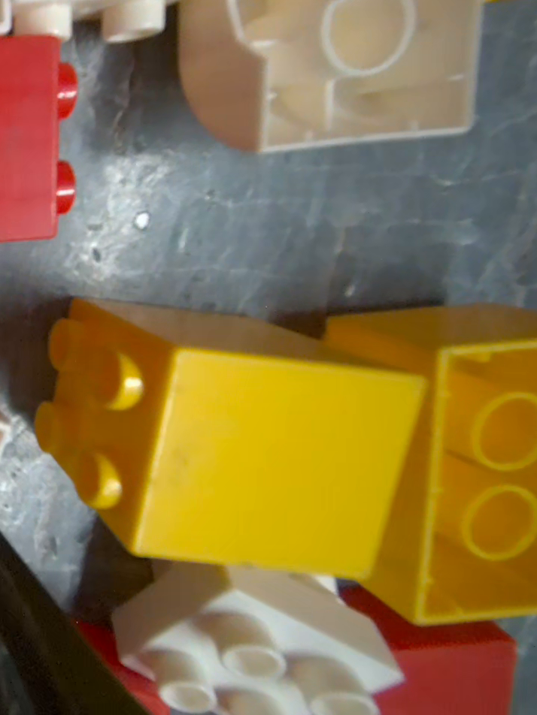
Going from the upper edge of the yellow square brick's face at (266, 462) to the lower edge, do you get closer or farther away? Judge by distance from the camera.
Farther away.
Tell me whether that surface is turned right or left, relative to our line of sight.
Right.
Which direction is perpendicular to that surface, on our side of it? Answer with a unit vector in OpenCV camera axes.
(0.63, 0.29, -0.72)
